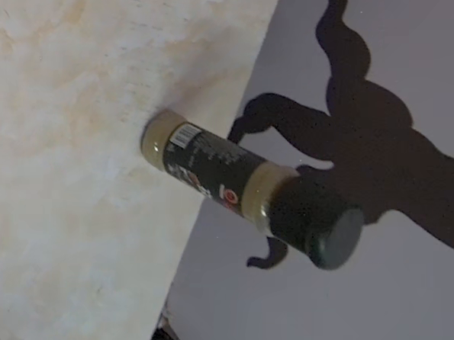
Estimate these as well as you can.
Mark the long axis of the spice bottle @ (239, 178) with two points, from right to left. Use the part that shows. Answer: (356, 243) and (146, 127)
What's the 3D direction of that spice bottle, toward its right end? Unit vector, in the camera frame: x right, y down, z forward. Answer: x=0.80, y=0.41, z=-0.43
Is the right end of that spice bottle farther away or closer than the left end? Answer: closer
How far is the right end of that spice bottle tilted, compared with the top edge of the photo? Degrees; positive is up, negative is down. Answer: -29
